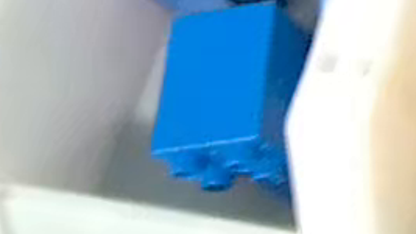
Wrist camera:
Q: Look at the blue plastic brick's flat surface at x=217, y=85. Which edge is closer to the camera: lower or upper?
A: the lower edge
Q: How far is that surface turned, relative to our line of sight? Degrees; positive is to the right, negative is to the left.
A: -31
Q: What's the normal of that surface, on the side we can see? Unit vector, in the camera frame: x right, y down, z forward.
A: x=-0.50, y=-0.32, z=-0.81
